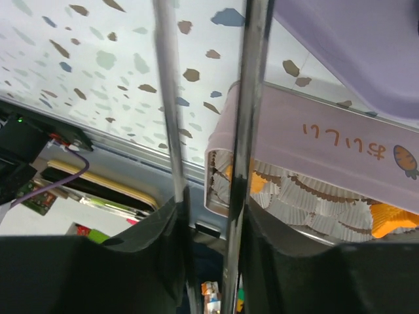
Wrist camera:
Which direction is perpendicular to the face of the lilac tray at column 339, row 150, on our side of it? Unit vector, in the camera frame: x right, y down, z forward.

[0.01, -0.41, -0.91]

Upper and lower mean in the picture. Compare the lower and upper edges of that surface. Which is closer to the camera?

The lower edge.

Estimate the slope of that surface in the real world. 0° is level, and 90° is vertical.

89°.

